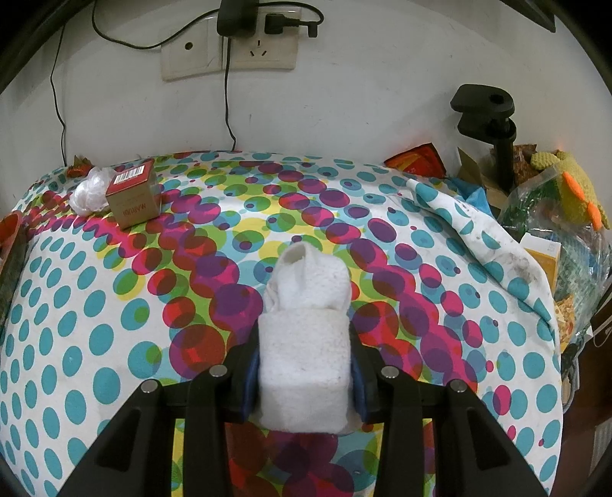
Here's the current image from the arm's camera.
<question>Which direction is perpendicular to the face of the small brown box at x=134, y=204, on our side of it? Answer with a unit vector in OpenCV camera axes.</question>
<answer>x=0.44, y=0.70, z=-0.57</answer>
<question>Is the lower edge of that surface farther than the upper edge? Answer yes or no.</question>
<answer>Yes</answer>
